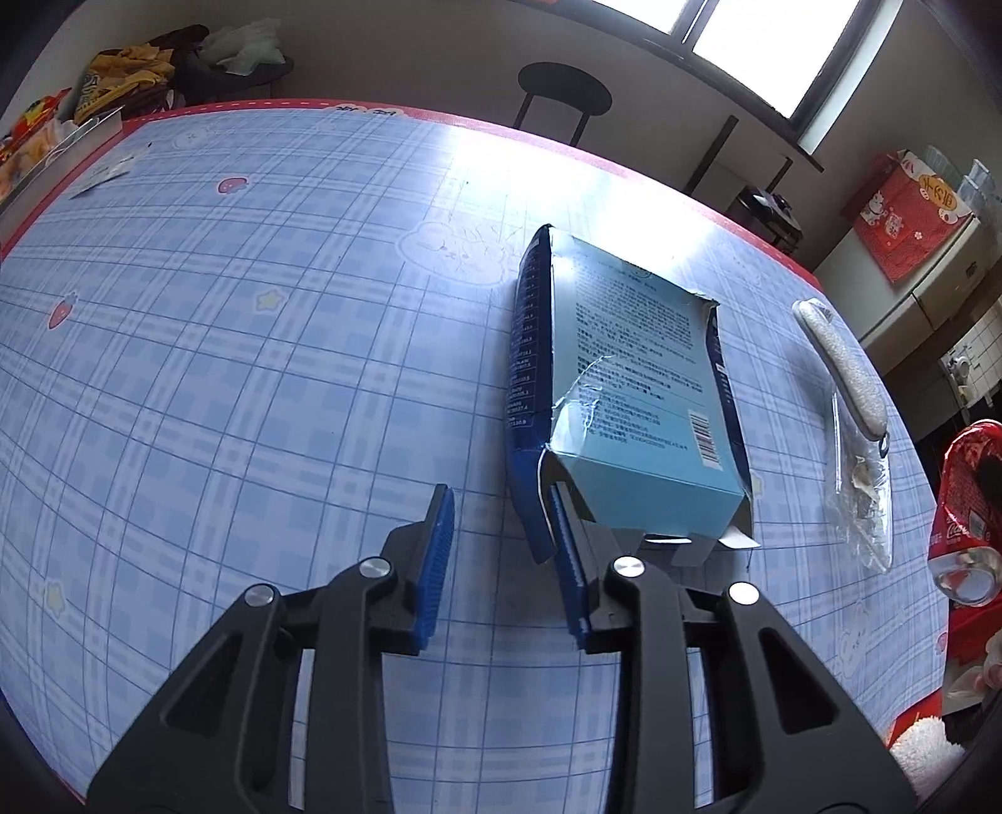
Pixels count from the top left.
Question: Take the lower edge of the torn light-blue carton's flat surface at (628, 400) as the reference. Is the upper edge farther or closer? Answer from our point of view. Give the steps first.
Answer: Normal (right, down, forward): [0.38, -0.48, -0.79]
Result: farther

